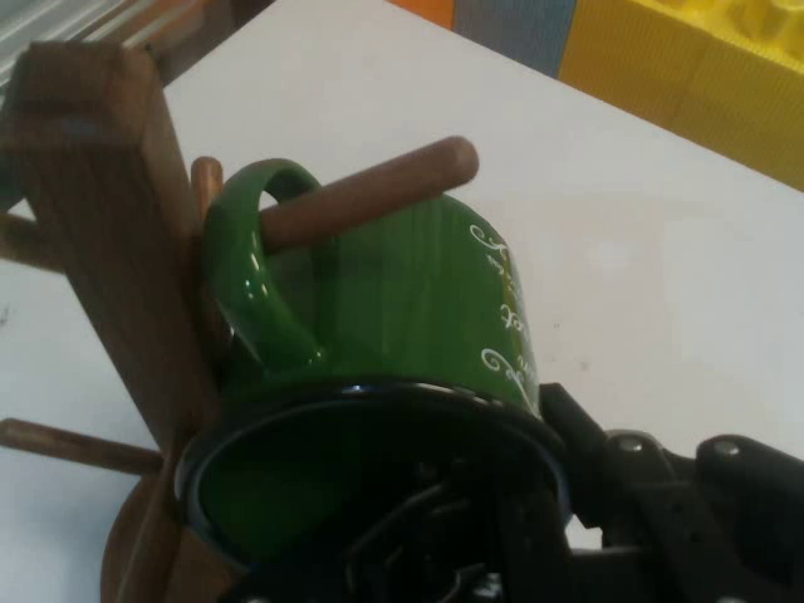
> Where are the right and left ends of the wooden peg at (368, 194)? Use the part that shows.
(476, 152) and (260, 236)
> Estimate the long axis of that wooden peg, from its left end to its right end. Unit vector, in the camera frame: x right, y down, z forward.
[0.90, -0.30, -0.31]
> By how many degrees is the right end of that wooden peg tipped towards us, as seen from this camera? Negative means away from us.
18
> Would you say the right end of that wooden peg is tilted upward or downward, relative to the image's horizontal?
Up
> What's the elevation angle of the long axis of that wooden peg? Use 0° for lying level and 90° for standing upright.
28 degrees
